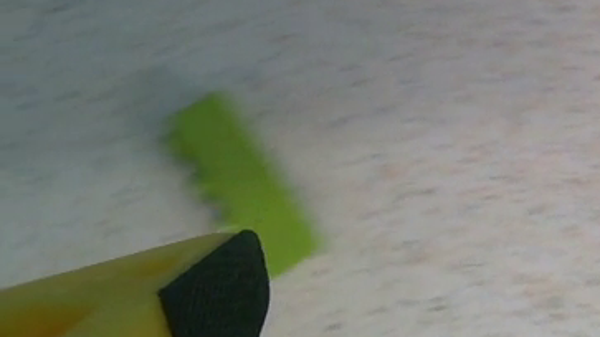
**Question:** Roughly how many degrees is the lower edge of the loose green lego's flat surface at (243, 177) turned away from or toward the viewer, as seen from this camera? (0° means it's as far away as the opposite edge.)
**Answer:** 3 degrees toward the viewer.

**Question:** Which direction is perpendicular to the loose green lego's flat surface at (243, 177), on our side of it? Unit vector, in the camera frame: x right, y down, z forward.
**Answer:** [0.02, -0.07, -1.00]

